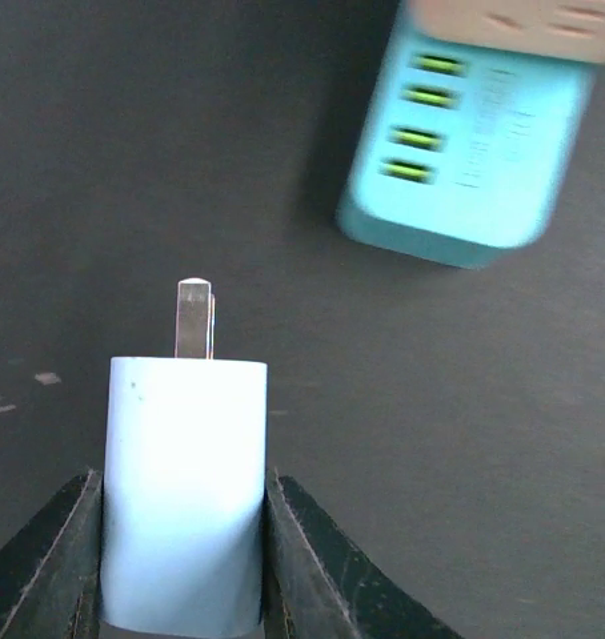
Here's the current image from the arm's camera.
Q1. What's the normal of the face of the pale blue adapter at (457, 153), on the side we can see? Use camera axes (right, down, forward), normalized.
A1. [0.01, -0.03, -1.00]

